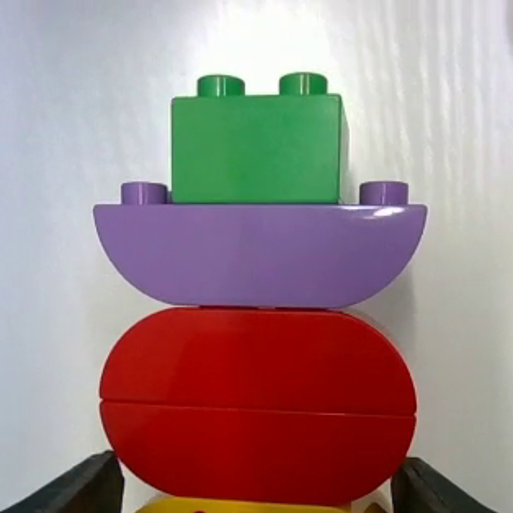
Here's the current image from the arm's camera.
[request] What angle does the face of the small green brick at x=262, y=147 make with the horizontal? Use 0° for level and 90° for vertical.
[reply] 5°
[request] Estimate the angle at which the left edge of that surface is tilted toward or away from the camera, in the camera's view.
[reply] away from the camera by 10°
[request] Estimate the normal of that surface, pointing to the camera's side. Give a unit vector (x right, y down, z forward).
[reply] (-0.18, -0.05, -0.98)
